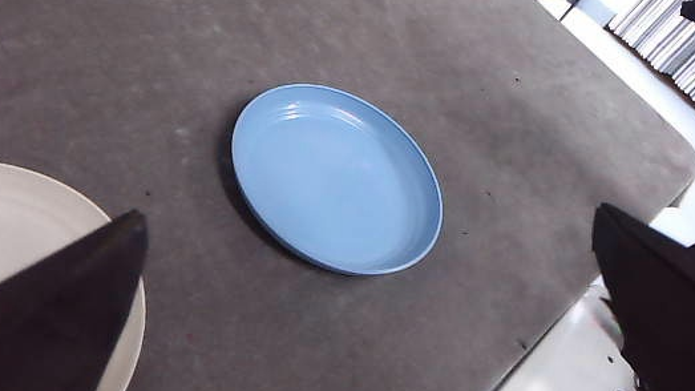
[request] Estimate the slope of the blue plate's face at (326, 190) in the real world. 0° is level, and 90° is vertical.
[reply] 1 deg.
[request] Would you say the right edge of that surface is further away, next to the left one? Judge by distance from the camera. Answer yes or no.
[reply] Yes.
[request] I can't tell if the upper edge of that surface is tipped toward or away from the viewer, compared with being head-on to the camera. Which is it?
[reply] Away.
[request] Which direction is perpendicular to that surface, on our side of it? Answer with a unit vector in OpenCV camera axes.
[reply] (0.44, -0.56, -0.71)
